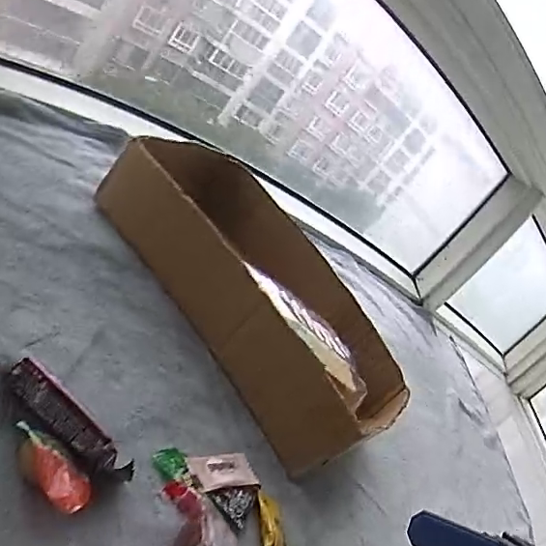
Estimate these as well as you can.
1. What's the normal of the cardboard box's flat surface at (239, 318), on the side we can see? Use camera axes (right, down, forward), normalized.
x=-0.45, y=0.12, z=-0.89
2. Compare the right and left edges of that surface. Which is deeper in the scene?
Left.
